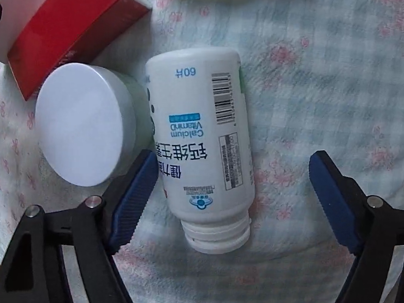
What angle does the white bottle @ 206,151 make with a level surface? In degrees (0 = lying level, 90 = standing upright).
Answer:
3 deg
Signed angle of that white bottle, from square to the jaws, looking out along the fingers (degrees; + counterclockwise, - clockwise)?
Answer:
5
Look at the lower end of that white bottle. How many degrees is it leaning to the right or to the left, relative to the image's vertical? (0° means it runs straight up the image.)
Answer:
6 deg right
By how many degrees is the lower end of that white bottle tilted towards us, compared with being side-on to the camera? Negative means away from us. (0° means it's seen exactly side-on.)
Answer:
-19
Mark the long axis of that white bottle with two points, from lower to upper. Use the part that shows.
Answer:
220,254 and 197,47
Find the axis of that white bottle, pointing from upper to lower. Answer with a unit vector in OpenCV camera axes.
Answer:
x=0.10, y=0.96, z=0.26
